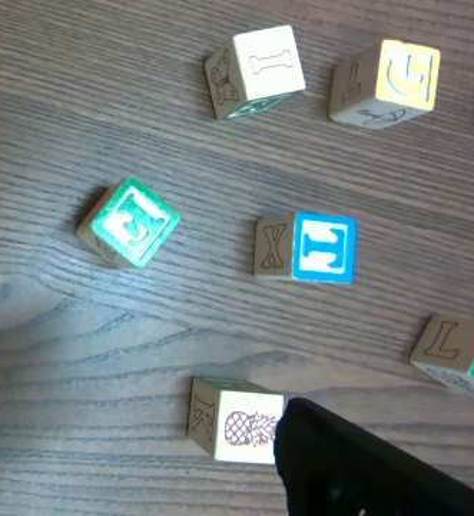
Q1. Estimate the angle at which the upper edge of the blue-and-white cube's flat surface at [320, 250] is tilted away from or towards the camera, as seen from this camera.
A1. 6 degrees away

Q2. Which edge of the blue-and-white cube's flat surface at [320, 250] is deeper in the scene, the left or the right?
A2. right

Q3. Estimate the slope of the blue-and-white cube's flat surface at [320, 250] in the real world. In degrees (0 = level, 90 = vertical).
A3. 2 degrees

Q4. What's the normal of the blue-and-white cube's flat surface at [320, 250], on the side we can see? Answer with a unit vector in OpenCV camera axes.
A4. [0.48, -0.07, -0.88]

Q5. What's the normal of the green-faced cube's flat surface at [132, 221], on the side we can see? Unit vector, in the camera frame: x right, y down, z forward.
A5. [0.46, -0.08, -0.88]

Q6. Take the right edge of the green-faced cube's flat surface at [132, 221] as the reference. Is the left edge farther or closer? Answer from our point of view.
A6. closer

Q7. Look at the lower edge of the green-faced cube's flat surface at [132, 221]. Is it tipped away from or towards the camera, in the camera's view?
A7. towards

